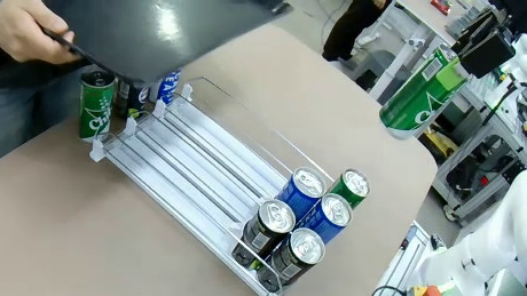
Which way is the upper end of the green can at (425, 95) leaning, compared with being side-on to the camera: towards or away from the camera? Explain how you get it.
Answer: Ends: upper (458, 57); lower (391, 133)
Axis, lower to upper (right, down, forward): (0.37, -0.61, -0.70)
Result: towards the camera
